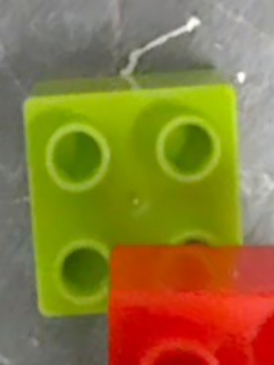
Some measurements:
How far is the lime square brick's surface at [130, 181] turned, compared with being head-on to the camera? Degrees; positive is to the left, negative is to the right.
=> 3
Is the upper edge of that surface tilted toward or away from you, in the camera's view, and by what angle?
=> 15° toward
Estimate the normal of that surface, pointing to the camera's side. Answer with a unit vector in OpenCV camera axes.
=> (-0.04, 0.26, -0.96)
